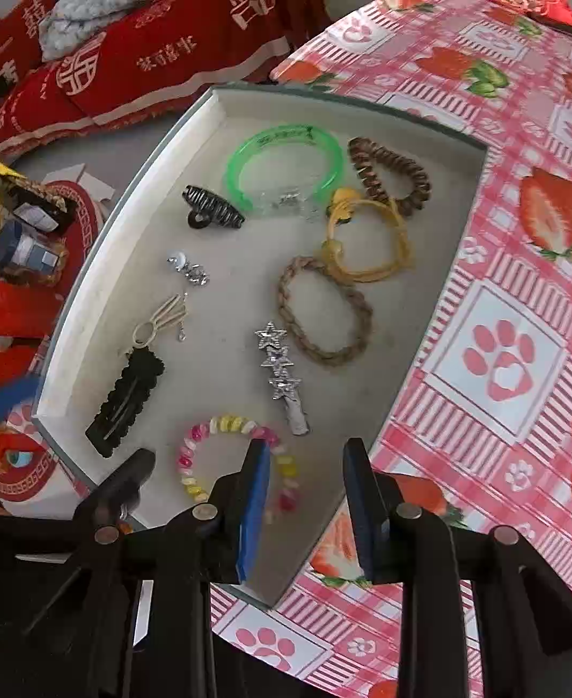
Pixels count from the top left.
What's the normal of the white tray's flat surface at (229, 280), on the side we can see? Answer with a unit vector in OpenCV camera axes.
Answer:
x=-0.25, y=-0.14, z=-0.96
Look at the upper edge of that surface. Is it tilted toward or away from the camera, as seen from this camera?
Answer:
away
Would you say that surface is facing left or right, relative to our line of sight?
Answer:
left
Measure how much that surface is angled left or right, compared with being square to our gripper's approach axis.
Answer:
12 degrees left
